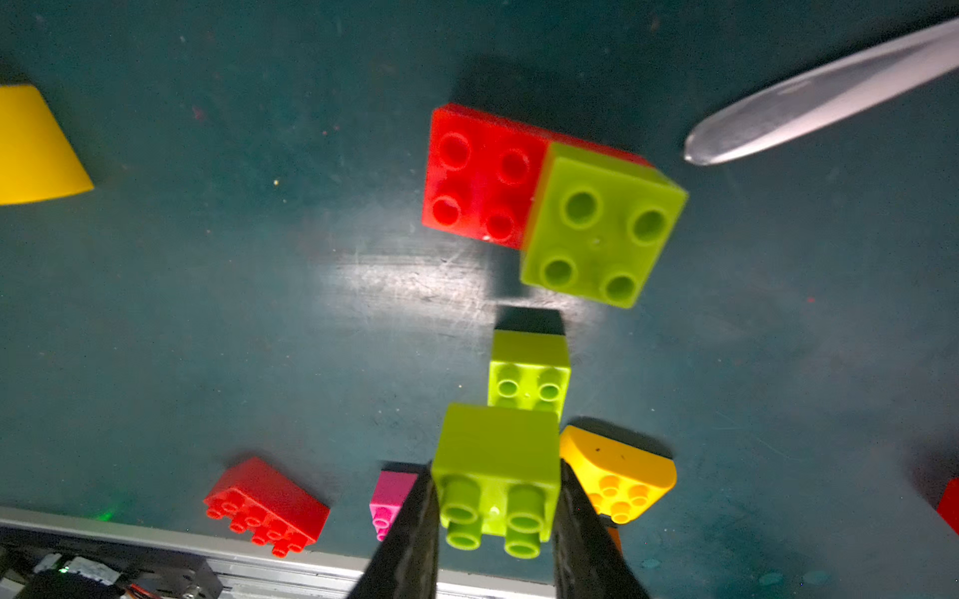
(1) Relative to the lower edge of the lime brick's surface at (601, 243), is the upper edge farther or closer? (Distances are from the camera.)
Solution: Closer
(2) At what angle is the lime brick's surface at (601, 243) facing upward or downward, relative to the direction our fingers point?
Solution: 3 degrees downward
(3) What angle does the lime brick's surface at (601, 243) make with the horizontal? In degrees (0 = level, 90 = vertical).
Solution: 3 degrees
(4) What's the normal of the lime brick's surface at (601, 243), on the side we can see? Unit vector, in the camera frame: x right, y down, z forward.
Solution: (-0.09, 0.50, -0.86)
